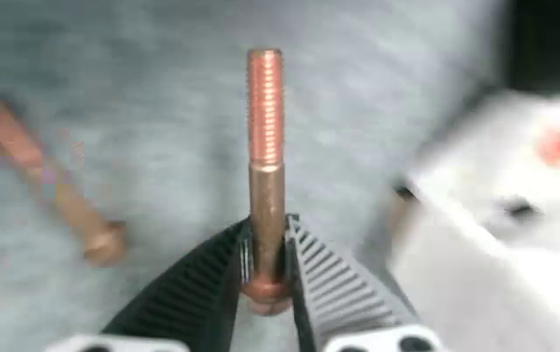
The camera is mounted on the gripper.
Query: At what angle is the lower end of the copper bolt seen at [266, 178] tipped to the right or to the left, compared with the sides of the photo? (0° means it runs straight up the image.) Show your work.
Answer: Ends: lower [269, 314]; upper [264, 49]
Result: to the right by 1 degree
